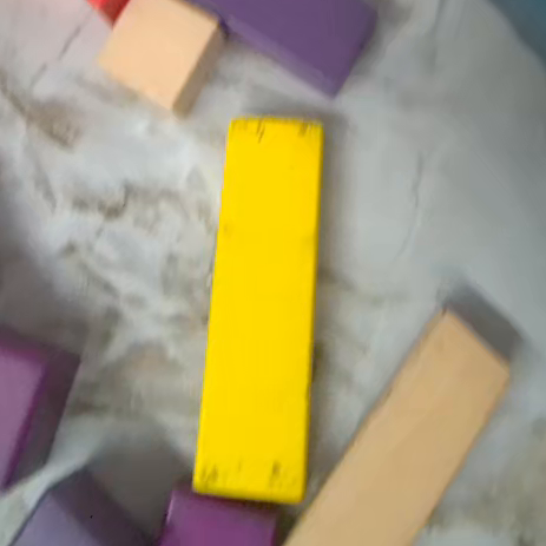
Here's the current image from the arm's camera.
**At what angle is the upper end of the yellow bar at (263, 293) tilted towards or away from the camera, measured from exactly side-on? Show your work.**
Ends: upper (280, 119); lower (243, 499)
Axis, lower to upper (right, down, forward): [0.10, -0.99, 0.03]
Result: 0°

